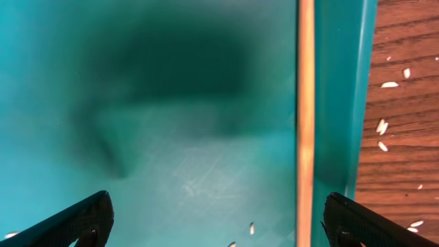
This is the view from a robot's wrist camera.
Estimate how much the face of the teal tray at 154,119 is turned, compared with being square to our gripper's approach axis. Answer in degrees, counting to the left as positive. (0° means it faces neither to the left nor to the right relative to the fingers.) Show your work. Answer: Normal (right, down, forward): x=0.04, y=0.36, z=-0.93
Fingers: x=0.00, y=-0.42, z=0.91
Result: -2
